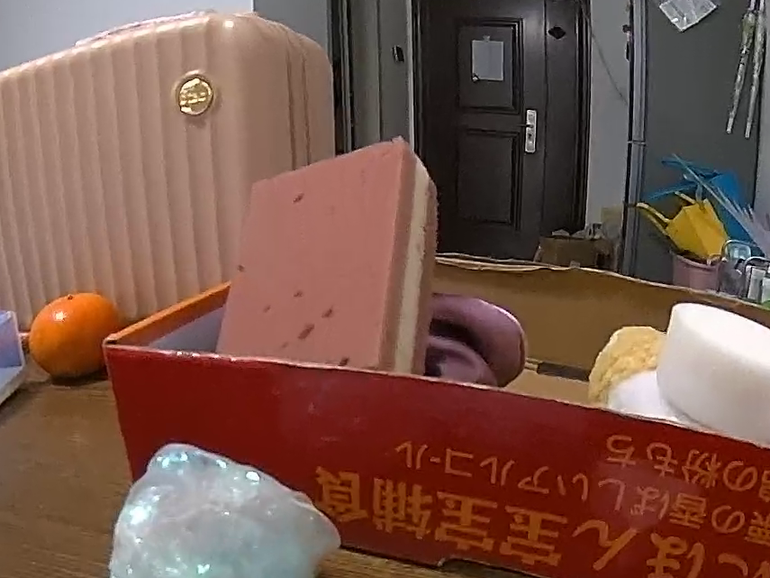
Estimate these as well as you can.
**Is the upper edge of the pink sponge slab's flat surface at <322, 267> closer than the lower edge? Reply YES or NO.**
NO

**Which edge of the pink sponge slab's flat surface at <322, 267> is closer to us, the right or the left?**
The right edge

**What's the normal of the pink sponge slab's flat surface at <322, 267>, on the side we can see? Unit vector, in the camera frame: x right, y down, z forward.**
(-0.47, -0.50, -0.72)

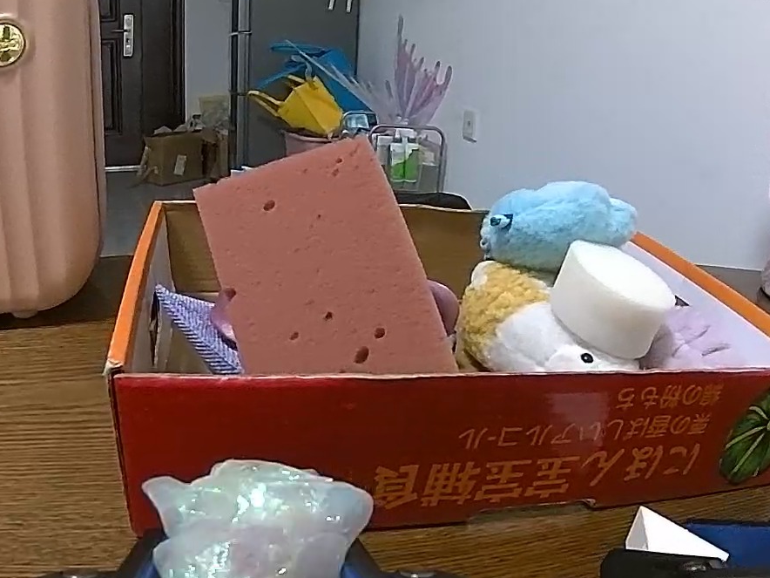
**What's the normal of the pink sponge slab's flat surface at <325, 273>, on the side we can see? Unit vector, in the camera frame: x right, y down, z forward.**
(-0.02, -0.32, -0.95)

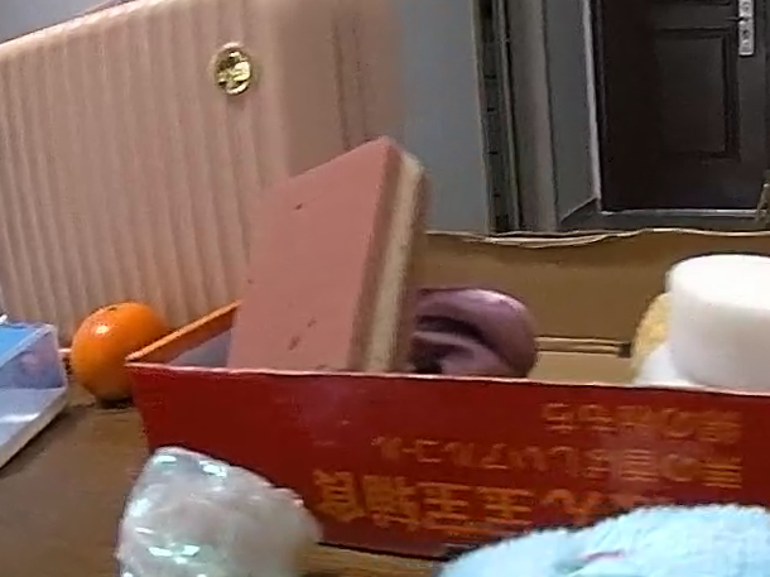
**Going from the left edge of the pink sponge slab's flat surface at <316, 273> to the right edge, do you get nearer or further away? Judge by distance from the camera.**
Nearer

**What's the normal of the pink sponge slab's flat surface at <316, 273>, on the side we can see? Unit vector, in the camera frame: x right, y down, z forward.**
(-0.64, -0.44, -0.62)

